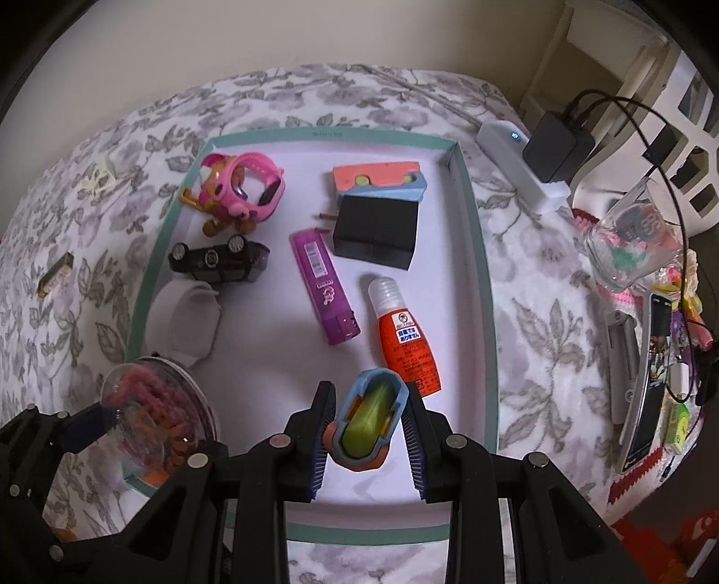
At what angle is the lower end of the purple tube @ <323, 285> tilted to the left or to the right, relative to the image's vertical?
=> 22° to the right
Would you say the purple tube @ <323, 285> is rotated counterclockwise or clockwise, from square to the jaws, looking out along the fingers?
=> counterclockwise
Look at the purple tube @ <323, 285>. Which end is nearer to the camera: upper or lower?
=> the lower end
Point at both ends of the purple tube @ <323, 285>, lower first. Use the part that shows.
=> <346, 341> and <301, 230>
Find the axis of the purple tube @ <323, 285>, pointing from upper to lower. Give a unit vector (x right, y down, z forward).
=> x=0.39, y=0.85, z=-0.35
